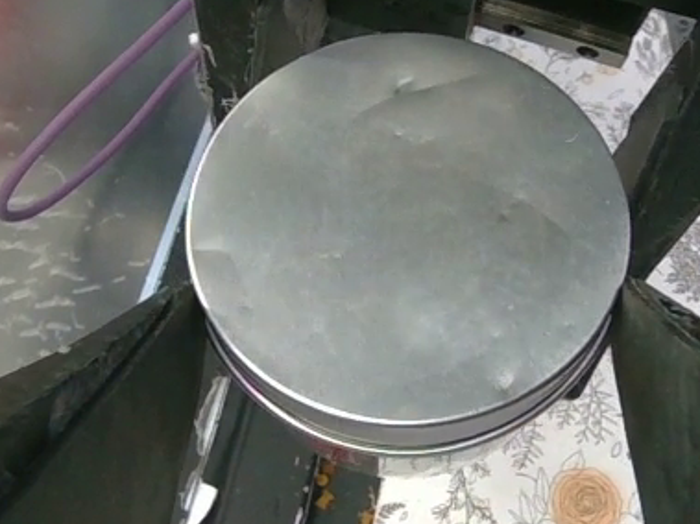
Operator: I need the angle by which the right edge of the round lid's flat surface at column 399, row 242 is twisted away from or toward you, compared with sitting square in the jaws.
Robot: 4 degrees away from me
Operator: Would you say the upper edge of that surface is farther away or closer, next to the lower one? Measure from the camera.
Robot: Farther away
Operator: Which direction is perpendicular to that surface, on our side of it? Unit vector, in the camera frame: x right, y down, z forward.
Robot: [-0.01, -0.43, -0.90]
